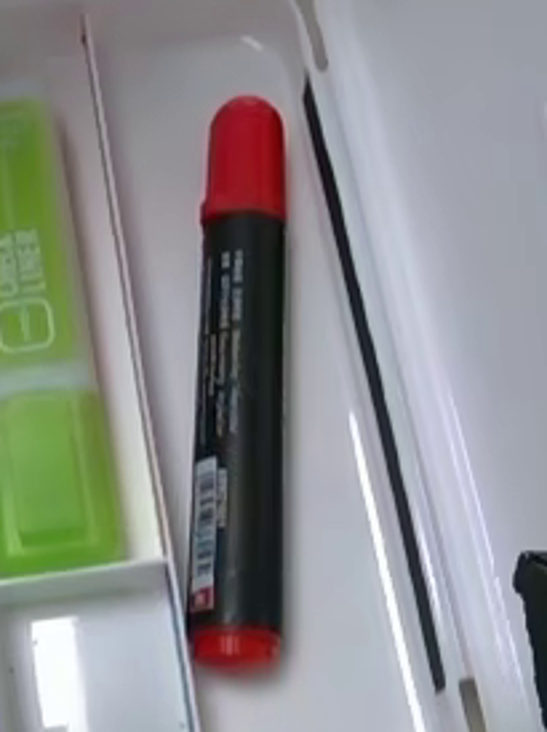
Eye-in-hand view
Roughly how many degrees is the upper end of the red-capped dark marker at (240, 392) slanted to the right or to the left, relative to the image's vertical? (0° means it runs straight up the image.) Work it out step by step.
Ends: upper (246, 97); lower (234, 669)
Result: 1° right.
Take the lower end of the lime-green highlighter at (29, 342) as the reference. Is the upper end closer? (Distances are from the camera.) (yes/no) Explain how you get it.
Ends: upper (1, 96); lower (55, 571)
Axis, lower to upper (right, down, forward): [-0.18, -0.90, 0.40]
Result: No.
